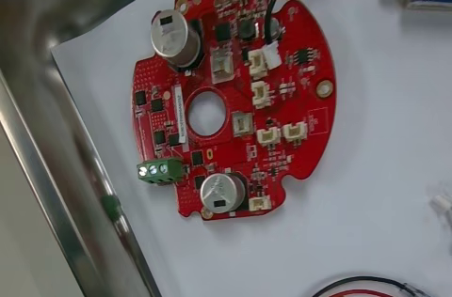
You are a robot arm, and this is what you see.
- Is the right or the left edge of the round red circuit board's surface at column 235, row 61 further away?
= Left
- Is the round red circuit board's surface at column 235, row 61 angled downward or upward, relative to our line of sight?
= Up
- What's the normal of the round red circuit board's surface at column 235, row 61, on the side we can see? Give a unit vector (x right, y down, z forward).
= [-0.30, -0.08, -0.95]
